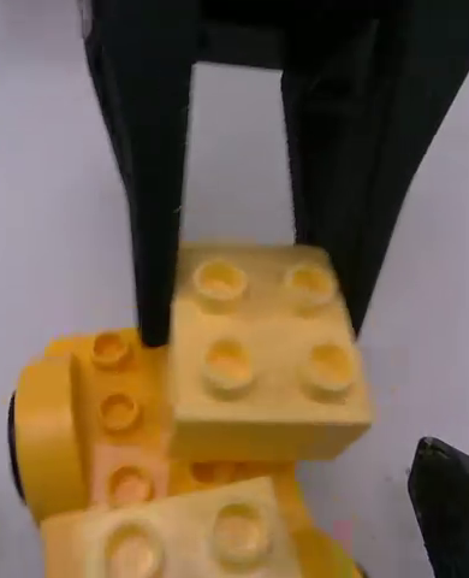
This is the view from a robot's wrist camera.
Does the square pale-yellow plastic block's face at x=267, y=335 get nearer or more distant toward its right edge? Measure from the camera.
more distant
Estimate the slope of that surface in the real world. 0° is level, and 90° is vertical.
5 degrees
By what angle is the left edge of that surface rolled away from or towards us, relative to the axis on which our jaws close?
towards us by 2 degrees
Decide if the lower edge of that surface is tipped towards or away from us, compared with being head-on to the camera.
towards us
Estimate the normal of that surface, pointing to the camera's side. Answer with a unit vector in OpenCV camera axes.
[0.12, -0.57, -0.81]
